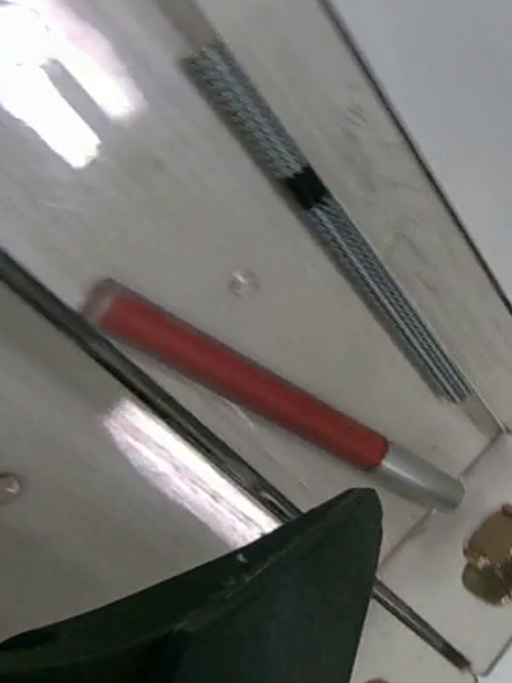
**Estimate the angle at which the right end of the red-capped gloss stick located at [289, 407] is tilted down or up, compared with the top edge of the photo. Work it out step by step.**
Ends: right [460, 501]; left [89, 295]
Result: down by 29 degrees

